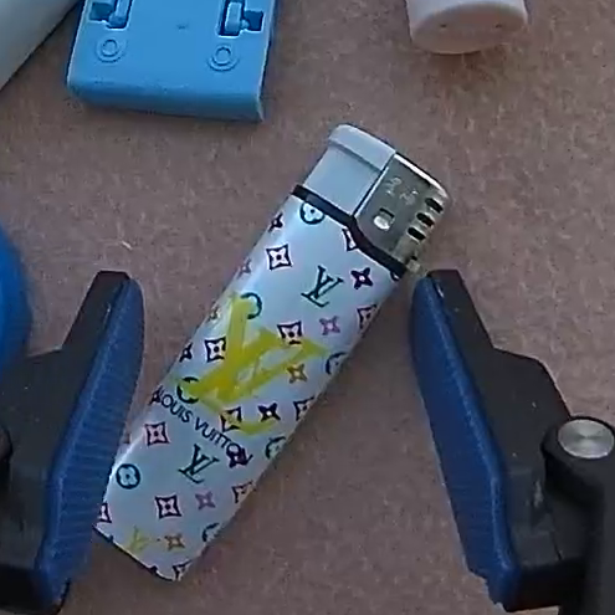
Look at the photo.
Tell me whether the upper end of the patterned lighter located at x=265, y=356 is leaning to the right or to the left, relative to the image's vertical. to the right
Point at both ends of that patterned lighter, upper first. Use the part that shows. x=395, y=149 and x=128, y=556
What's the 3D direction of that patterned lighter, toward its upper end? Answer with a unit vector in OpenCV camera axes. [0.53, -0.85, -0.02]
